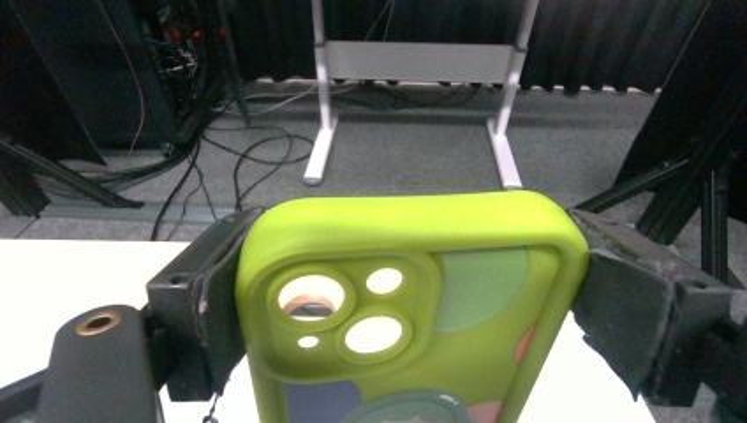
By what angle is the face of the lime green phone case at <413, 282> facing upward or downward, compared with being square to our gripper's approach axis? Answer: down by 10 degrees
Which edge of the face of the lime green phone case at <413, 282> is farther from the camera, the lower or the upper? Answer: lower
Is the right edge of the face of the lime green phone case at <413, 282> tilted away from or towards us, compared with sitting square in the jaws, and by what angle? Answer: away by 8 degrees
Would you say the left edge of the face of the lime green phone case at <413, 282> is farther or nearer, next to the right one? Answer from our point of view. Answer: nearer
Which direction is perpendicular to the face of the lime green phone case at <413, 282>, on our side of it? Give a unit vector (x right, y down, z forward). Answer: x=0.14, y=0.47, z=-0.87
